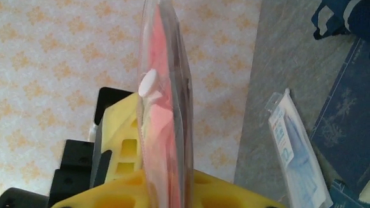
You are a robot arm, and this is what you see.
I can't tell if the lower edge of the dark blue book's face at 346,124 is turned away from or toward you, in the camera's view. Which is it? toward me
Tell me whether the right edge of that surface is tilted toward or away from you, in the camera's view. toward me
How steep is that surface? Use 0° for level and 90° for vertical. 2 deg
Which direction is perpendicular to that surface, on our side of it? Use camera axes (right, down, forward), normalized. [-0.97, -0.23, -0.05]
